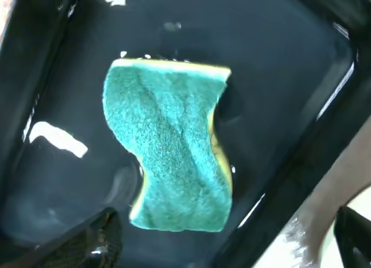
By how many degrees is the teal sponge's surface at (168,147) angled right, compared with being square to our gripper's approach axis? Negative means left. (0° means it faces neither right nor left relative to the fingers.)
9
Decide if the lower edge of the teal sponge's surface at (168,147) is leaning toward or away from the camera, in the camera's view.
away
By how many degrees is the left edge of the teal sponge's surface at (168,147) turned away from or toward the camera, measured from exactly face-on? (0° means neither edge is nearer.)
5 degrees away
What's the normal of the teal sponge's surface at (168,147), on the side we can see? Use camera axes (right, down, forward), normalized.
[-0.02, 0.34, -0.94]
